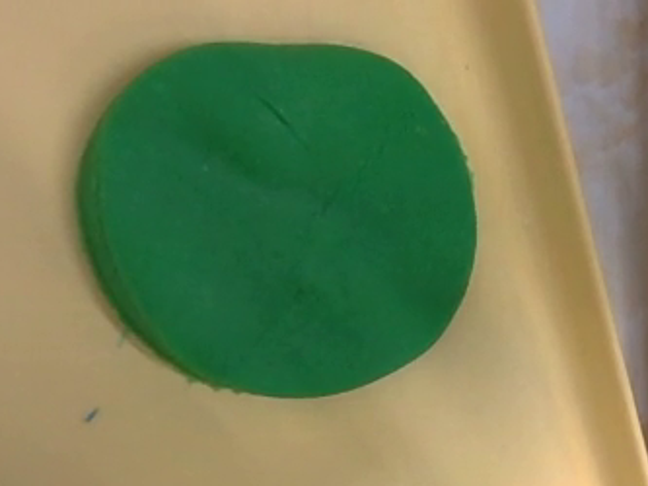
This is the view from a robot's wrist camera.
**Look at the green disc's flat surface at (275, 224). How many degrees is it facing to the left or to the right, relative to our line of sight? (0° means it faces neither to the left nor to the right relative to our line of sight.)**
21 degrees to the right.

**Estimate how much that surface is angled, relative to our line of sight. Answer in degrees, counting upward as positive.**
-2

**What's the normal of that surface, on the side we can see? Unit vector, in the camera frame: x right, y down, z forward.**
x=0.39, y=0.05, z=-0.92

